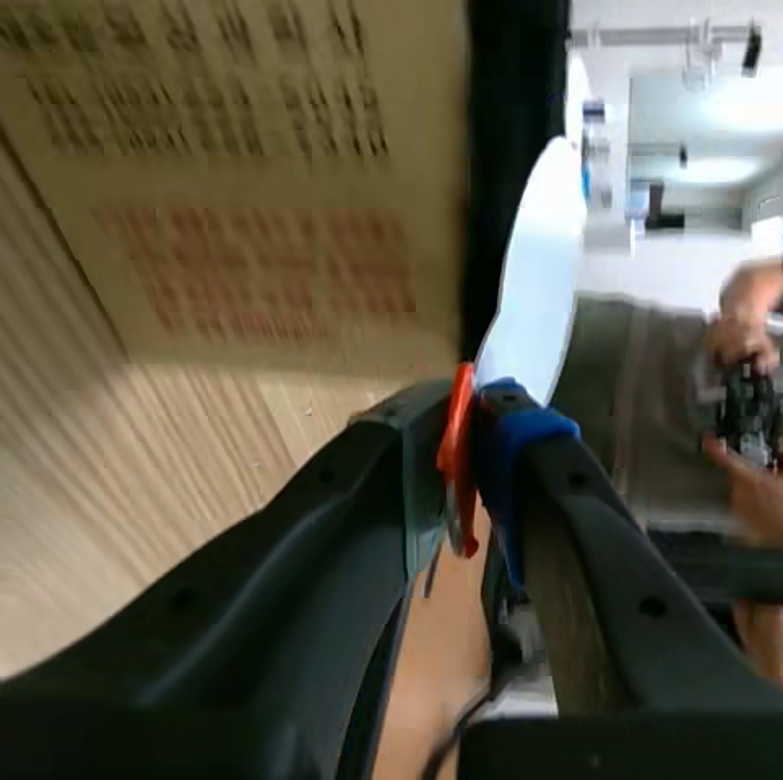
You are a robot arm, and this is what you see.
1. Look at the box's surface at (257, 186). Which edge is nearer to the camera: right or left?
The right edge
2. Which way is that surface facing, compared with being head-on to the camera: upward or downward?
Downward
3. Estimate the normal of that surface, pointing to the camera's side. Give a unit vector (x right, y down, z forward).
x=-0.33, y=0.66, z=-0.68
